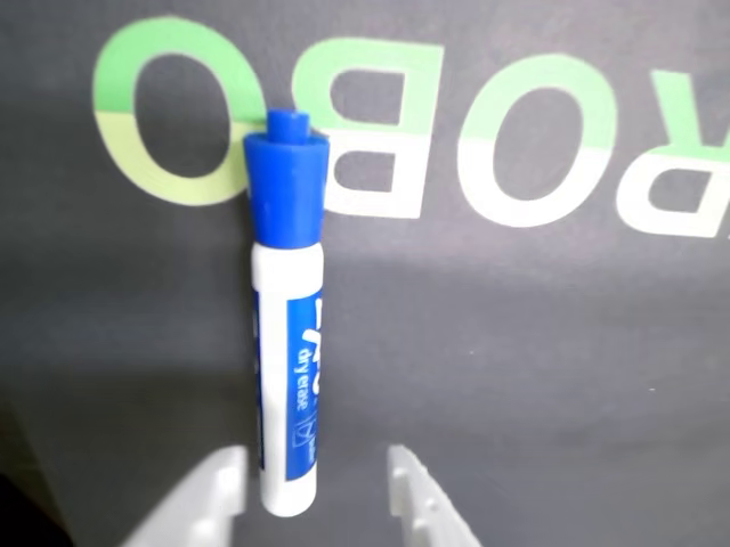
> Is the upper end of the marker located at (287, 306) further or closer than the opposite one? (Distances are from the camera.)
Closer
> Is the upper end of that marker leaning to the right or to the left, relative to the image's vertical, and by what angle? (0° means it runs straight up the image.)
0°
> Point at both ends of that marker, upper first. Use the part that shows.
(286, 111) and (287, 516)
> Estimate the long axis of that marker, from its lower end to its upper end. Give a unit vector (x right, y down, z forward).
x=0.08, y=-0.90, z=-0.42
